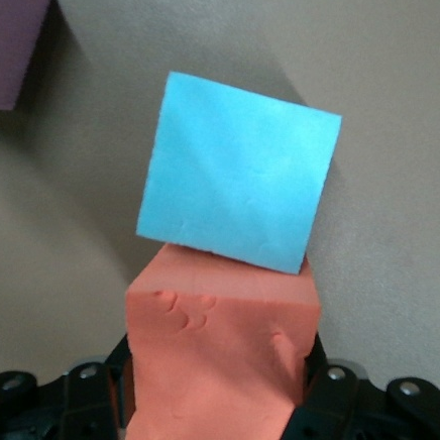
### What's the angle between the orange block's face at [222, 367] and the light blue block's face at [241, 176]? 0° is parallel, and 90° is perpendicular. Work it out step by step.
Normal (right, down, forward): x=-0.08, y=0.21, z=-0.97
Other normal: x=-0.11, y=0.22, z=-0.97
Result: 2°.

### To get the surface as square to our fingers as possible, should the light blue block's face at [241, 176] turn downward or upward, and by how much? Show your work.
Normal (right, down, forward): x=-0.11, y=0.22, z=-0.97
Fingers: x=0.08, y=-0.13, z=0.99
Result: Turn it 5° up.

